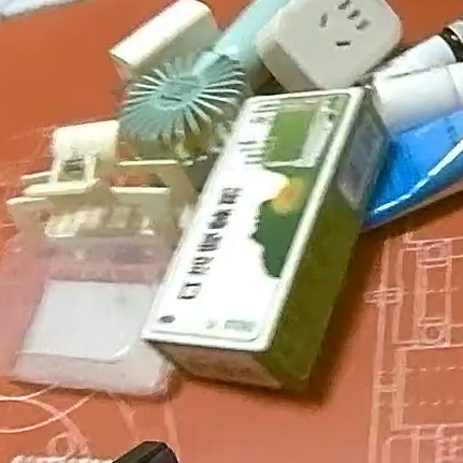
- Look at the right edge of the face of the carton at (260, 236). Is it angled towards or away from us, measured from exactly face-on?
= towards
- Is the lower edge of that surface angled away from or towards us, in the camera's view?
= towards
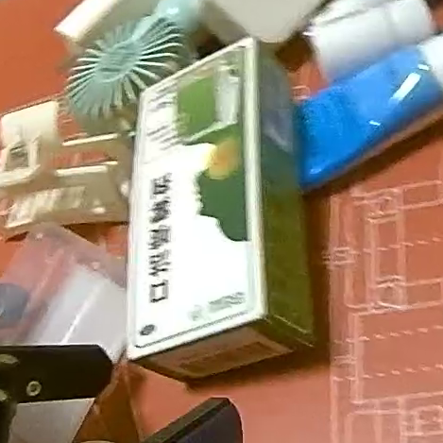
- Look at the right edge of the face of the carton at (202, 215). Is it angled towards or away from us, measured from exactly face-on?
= towards
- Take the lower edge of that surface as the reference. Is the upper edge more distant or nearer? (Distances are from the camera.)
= more distant
